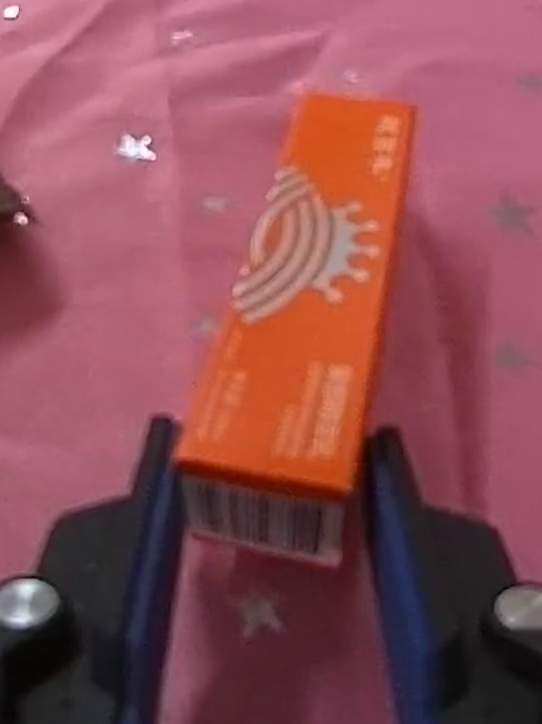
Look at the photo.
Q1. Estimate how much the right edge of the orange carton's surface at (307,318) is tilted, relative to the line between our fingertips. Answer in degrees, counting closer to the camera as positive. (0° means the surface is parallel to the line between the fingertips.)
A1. 1

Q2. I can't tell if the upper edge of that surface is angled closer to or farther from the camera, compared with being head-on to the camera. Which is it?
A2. farther from the camera

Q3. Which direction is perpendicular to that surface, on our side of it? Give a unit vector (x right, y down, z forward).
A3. x=-0.02, y=-0.61, z=-0.79

